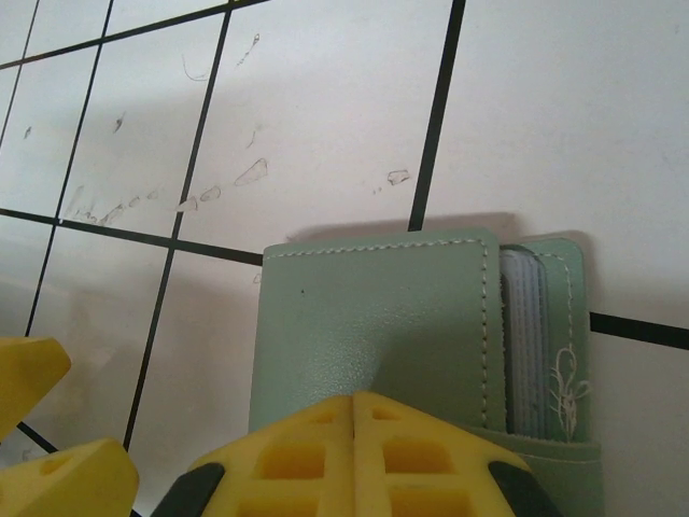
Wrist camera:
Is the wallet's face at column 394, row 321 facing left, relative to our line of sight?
Yes
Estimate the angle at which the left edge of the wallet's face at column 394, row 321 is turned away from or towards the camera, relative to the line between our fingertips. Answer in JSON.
{"direction": "away", "degrees": 30}
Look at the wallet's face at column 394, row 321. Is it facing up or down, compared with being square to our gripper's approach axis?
Up
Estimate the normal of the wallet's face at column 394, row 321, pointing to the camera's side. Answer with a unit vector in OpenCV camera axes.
(-0.51, -0.14, -0.85)
